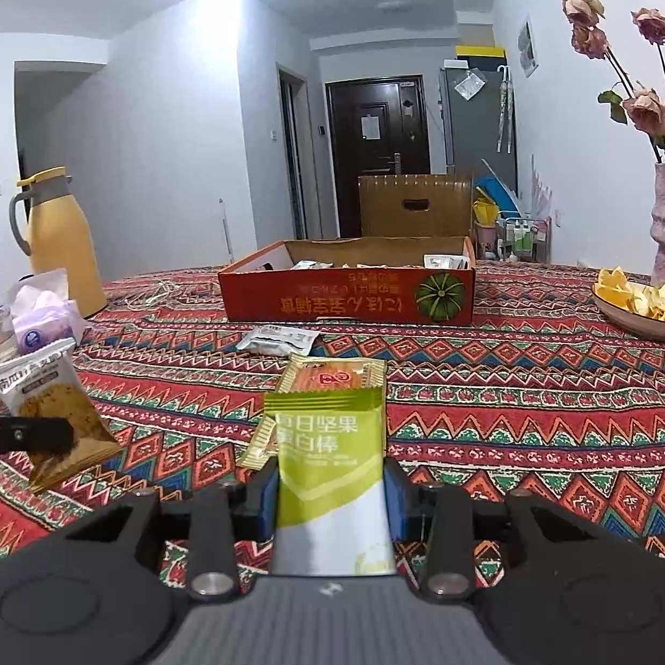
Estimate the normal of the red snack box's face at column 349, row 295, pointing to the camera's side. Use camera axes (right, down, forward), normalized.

x=-0.27, y=0.44, z=-0.86

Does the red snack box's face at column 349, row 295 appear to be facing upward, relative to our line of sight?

No.

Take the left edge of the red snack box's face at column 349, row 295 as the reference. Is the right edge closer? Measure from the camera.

Yes.

